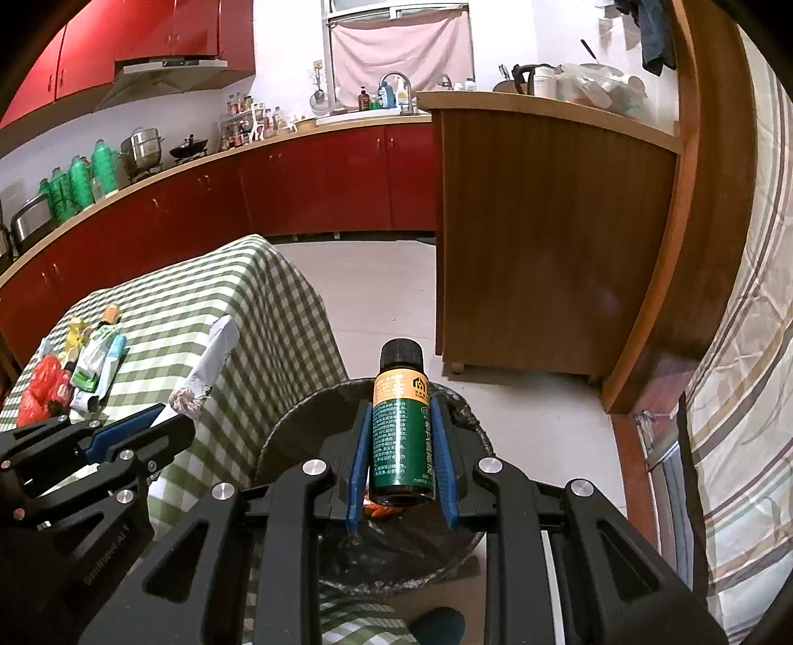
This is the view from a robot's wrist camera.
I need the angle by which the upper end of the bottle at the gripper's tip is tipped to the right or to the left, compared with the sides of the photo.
to the right by 1 deg
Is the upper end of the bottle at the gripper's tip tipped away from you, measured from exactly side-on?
yes
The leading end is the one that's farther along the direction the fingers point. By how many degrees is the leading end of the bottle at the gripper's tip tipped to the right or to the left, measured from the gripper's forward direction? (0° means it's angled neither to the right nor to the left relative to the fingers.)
to the right by 1 deg
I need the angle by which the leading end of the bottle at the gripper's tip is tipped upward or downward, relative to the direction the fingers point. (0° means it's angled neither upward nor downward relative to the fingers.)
upward by 29 deg
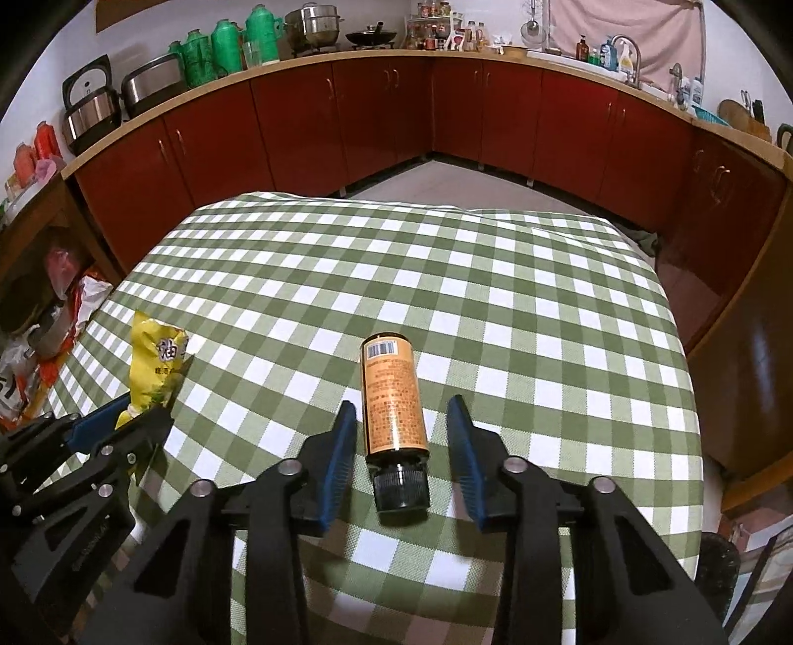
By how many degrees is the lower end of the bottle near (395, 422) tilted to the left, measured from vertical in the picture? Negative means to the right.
-5
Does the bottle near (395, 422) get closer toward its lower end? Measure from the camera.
yes
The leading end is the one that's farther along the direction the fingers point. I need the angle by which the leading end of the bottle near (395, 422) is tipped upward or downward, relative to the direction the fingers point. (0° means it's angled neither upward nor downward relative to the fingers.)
upward by 39 deg
